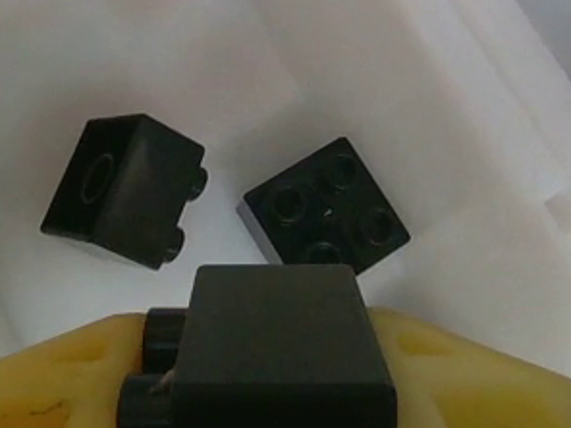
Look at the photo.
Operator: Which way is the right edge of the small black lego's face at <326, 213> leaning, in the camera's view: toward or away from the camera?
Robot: Away from the camera
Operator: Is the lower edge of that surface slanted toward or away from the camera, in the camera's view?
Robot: Toward the camera
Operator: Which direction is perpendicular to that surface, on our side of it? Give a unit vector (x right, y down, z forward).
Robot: [0.17, -0.14, -0.97]
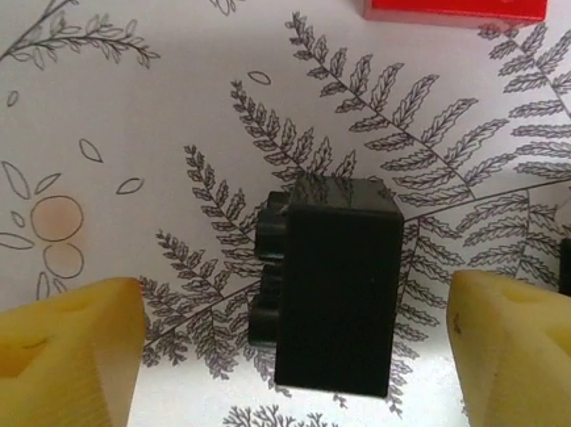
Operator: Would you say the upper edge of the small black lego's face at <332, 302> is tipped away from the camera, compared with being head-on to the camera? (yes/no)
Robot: No
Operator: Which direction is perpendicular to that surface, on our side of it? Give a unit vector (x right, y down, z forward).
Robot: [-0.07, 0.24, -0.97]
